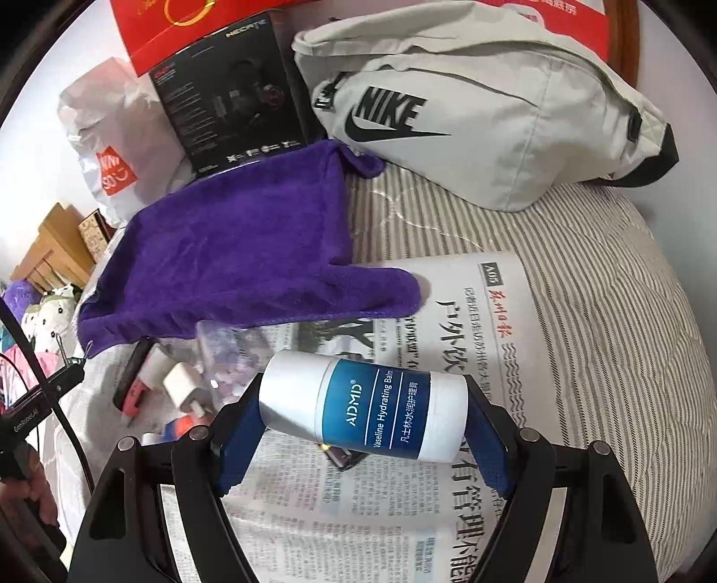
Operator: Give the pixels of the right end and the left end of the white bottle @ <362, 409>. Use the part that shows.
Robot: <465, 426> and <261, 382>
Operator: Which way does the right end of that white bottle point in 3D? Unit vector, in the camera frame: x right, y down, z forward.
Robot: [0.97, 0.16, -0.18]
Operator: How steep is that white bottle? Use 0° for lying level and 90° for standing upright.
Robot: 5°
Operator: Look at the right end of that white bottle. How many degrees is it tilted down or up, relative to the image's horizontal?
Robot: Down by 12°
